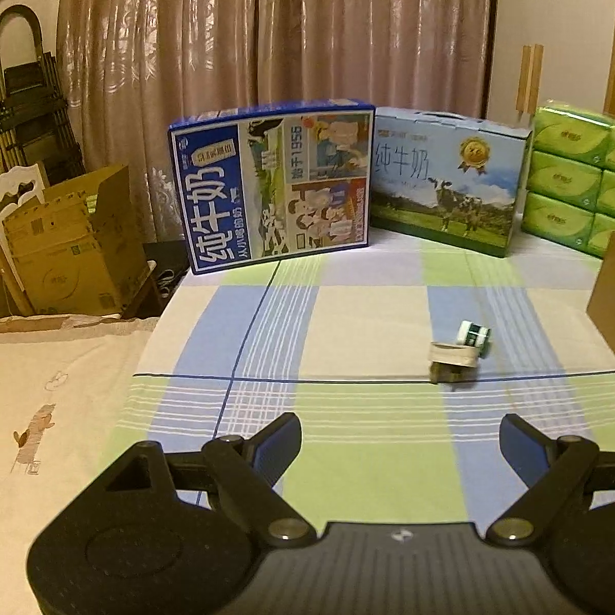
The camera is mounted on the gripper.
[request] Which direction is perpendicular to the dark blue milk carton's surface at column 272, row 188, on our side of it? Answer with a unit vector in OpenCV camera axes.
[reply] (0.20, 0.58, -0.79)
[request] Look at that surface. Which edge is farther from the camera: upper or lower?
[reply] Lower.
